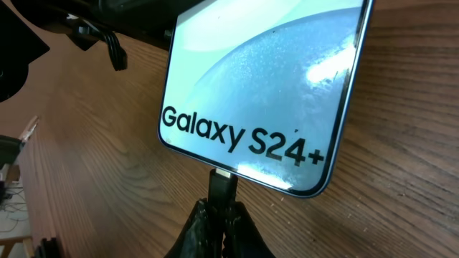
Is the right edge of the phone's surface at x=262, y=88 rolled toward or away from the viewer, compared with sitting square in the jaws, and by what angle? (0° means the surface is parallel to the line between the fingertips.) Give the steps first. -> Normal (right, down, forward): [-0.50, -0.03, -0.86]
Line between the fingertips: [1.00, 0.01, 0.00]
Result: toward the viewer by 30°
